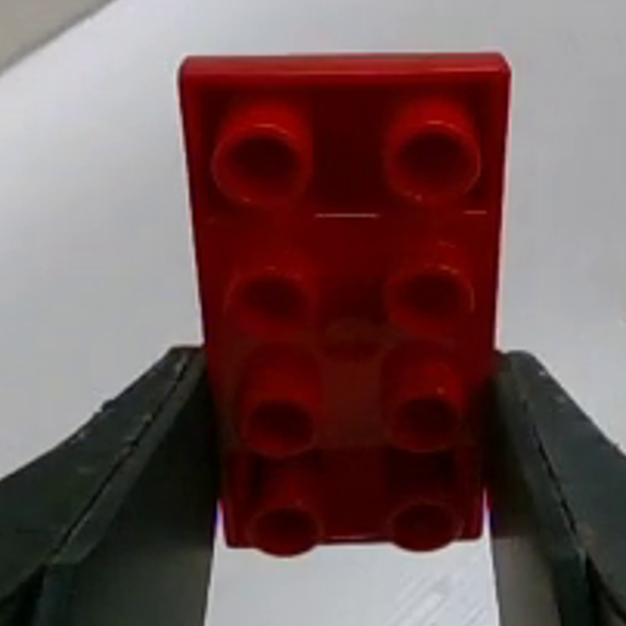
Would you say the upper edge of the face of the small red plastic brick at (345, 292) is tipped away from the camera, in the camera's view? No
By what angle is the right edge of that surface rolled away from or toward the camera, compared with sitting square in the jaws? 0 deg
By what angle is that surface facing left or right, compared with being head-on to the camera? Left by 3 deg
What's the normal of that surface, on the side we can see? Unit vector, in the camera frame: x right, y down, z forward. x=-0.07, y=0.49, z=-0.87
